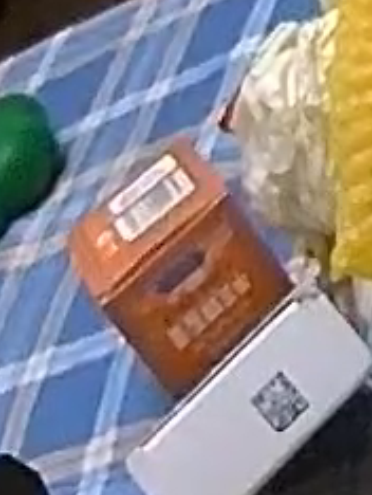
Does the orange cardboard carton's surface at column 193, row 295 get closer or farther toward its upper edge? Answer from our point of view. closer
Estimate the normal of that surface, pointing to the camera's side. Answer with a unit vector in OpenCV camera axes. [0.25, 0.35, -0.90]
